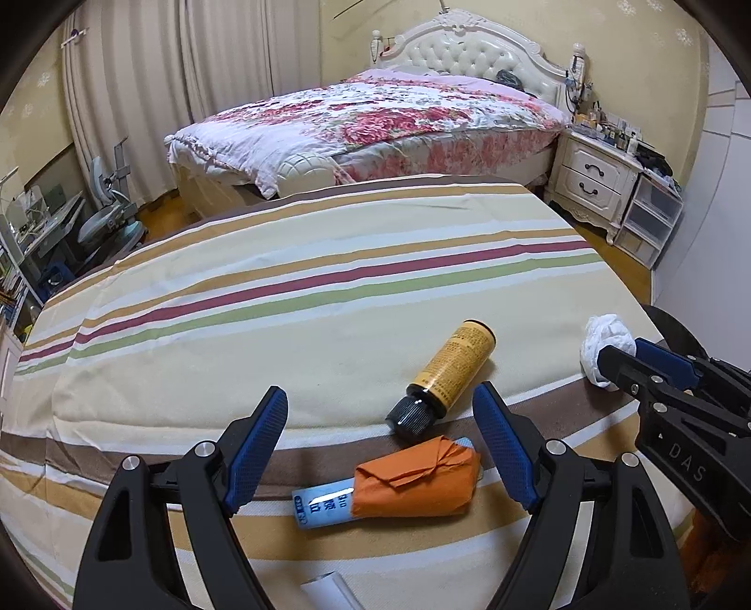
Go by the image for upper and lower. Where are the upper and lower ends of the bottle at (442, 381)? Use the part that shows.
(484, 324) and (398, 435)
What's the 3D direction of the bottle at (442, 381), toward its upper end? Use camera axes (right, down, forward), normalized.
[0.66, -0.63, 0.41]
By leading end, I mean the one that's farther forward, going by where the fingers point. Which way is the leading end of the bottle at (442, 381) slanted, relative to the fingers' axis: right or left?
Right.
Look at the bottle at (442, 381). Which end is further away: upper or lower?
Upper.
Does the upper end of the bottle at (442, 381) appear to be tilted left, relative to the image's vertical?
Nope.
